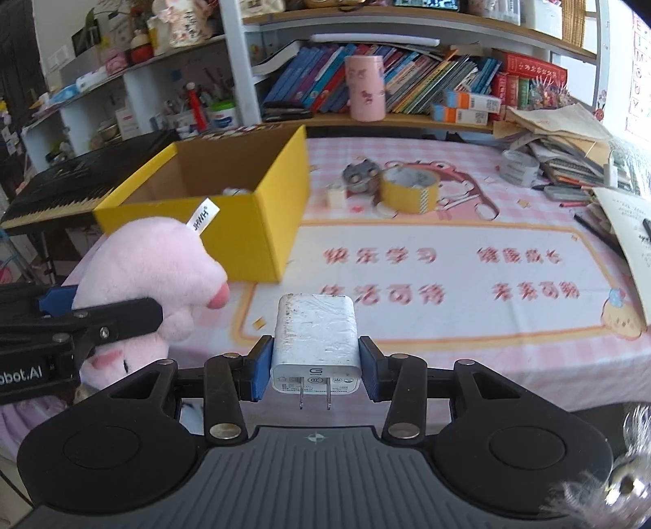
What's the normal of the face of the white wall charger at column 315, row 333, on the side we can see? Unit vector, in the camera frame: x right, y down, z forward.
(0.06, -0.79, -0.61)
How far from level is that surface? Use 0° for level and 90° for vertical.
9°.
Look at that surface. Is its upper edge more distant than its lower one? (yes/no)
Yes.
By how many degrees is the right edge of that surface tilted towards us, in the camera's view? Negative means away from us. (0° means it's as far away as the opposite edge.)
-3
